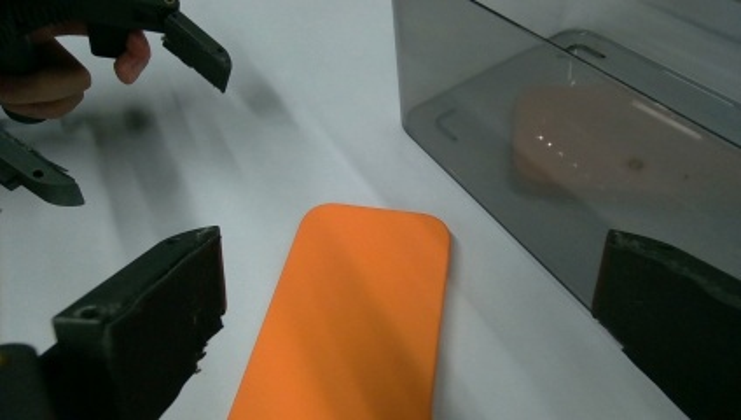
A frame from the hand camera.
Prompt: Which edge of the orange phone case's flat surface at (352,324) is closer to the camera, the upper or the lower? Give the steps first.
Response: Normal (right, down, forward): [-0.11, -0.58, -0.81]
Result: lower

